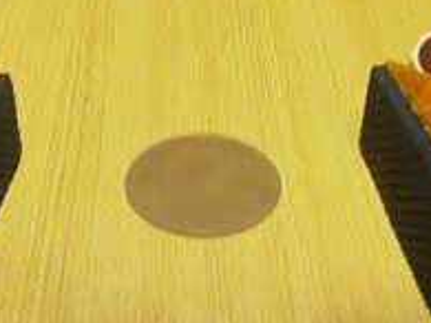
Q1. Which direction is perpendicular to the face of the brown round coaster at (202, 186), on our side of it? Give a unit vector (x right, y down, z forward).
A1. (0.07, -0.62, -0.79)

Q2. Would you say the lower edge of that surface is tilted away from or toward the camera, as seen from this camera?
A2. Toward the camera.

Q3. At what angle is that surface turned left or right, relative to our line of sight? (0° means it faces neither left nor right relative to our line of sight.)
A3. Right by 4 degrees.

